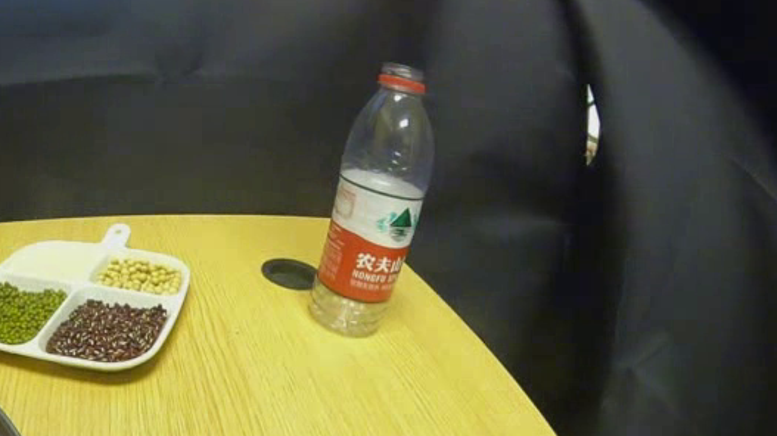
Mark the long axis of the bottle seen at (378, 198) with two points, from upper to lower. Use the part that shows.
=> (403, 65) and (336, 331)
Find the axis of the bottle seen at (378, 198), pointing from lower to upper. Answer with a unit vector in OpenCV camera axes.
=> (0.28, -0.96, -0.08)
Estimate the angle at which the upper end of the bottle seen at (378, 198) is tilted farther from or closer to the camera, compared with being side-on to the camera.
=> 3 degrees closer to the camera
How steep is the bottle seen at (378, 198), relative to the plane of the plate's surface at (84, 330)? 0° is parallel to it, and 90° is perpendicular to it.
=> 76 degrees
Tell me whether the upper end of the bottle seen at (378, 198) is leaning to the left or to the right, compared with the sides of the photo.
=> to the right
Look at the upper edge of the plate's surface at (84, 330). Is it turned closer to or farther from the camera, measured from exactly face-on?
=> farther from the camera
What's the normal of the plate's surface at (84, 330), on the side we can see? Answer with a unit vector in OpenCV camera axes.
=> (0.28, -0.91, -0.32)
